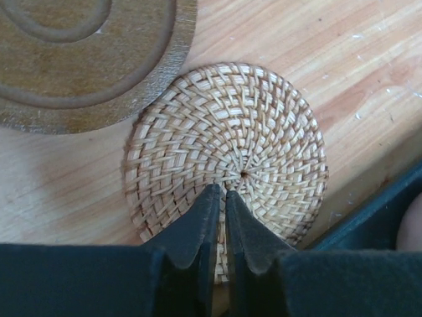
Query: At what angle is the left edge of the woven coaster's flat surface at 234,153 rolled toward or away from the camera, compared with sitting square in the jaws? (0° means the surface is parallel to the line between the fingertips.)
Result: Toward by 22°
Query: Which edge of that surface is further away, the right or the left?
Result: Right
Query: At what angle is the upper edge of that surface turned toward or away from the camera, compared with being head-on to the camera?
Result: Toward by 5°
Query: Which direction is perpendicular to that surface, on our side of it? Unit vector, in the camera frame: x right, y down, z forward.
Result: (0.34, 0.10, -0.93)
